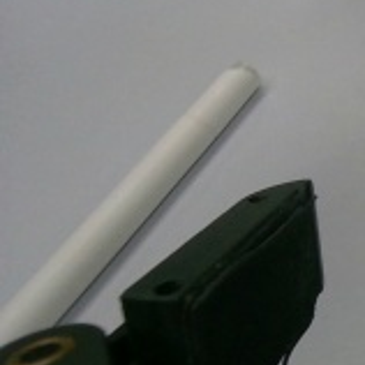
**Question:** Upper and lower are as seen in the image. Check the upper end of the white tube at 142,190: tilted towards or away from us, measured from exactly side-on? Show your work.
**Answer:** Ends: upper 250,68; lower 2,345
Axis, lower to upper (right, down, forward): x=0.58, y=-0.80, z=0.18
Result: away

